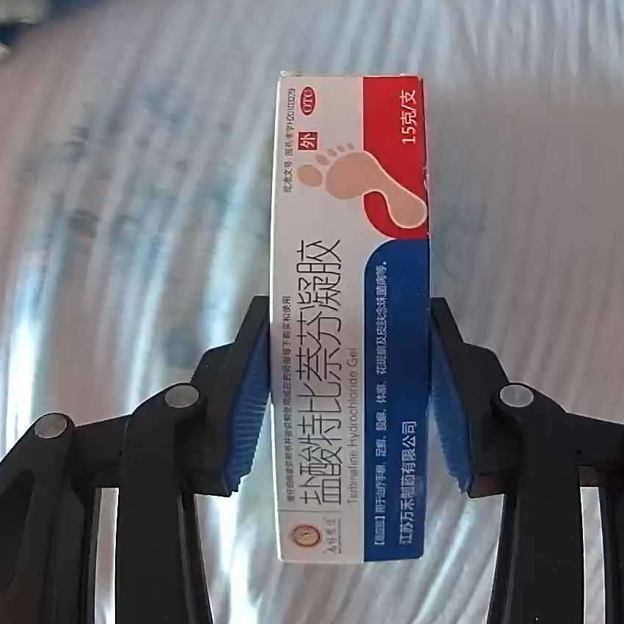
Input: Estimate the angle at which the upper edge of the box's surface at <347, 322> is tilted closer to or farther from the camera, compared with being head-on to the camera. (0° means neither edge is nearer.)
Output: Closer by 3 degrees
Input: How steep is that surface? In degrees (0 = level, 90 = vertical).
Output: 2 degrees
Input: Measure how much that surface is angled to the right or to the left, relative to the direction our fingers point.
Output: 0 degrees
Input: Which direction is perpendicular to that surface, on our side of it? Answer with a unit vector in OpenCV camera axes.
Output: (-0.07, 0.02, -1.00)
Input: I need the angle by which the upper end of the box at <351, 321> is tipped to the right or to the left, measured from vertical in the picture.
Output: Right by 1 degree
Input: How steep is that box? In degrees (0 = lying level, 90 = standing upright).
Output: 0 degrees
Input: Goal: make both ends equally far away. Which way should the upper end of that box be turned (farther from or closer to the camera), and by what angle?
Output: Turn it farther from the camera by 3 degrees
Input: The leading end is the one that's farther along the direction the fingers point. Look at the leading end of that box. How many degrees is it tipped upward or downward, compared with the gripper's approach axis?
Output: Up by 61 degrees
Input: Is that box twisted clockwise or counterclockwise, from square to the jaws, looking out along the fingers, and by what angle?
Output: CW by 1 degree
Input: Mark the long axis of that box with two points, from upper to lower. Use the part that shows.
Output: <356, 74> and <345, 564>
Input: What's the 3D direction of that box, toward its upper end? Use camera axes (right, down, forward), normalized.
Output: (0.03, -1.00, -0.03)
